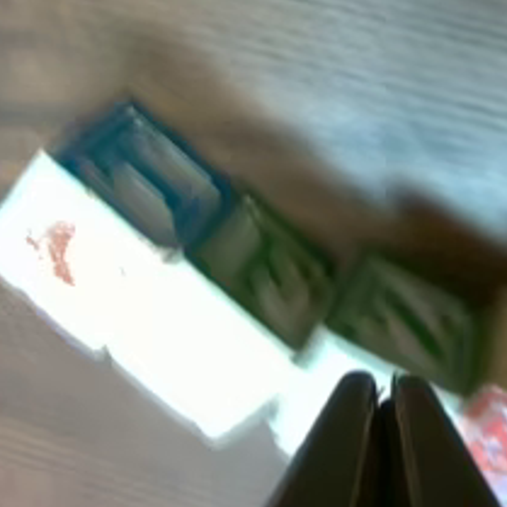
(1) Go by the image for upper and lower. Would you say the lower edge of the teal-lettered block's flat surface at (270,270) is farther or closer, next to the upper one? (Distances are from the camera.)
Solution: Closer
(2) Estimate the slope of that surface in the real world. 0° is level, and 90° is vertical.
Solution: 89 degrees
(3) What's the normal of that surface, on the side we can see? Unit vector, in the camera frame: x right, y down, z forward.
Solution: (0.50, -0.57, -0.66)
